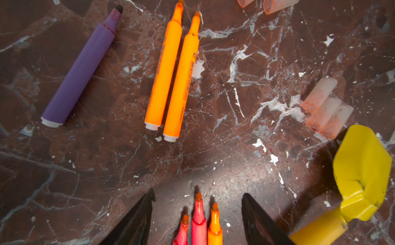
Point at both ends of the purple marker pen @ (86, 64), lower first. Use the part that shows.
(49, 126) and (121, 6)
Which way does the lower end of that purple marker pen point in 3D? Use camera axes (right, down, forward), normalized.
x=-0.50, y=0.86, z=-0.06
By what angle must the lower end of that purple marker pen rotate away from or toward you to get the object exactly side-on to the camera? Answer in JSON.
{"turn": "none", "degrees": 0}
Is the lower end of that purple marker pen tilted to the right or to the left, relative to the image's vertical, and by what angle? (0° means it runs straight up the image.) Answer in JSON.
{"direction": "left", "degrees": 31}
